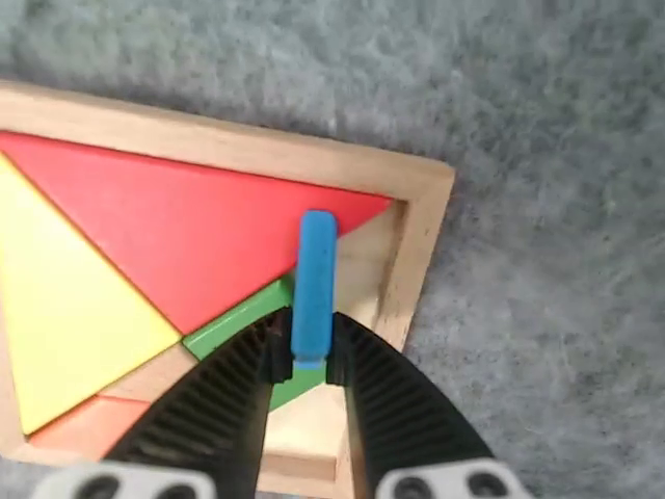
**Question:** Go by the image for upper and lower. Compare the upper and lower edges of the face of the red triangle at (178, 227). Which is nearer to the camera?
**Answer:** the upper edge

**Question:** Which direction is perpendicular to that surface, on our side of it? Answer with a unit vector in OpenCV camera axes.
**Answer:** (0.01, 0.42, -0.91)

